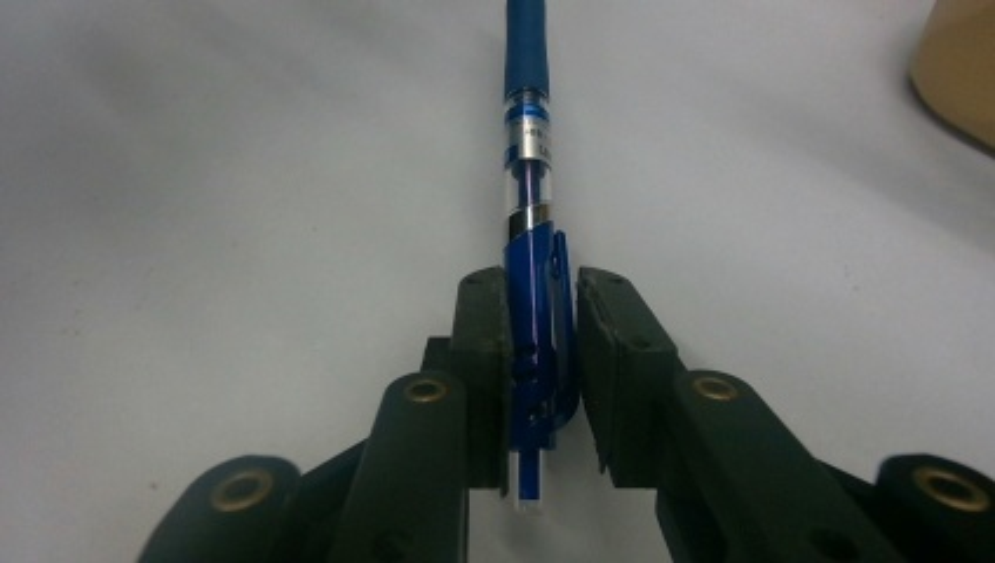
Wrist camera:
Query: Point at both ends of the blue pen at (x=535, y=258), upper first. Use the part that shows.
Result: (x=520, y=0) and (x=550, y=507)
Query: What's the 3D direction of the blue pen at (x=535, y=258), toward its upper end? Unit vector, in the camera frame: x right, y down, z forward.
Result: (-0.03, -0.93, 0.37)
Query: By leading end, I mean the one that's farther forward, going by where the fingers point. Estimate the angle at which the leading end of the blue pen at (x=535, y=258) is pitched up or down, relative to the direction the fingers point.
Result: 50 degrees up
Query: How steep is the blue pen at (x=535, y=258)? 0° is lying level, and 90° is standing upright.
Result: 3 degrees
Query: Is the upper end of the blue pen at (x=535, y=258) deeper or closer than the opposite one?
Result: deeper
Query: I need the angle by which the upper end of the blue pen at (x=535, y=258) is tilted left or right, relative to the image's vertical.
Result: 3 degrees left
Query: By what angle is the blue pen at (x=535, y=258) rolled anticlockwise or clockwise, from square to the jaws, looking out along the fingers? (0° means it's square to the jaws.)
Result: 2 degrees anticlockwise
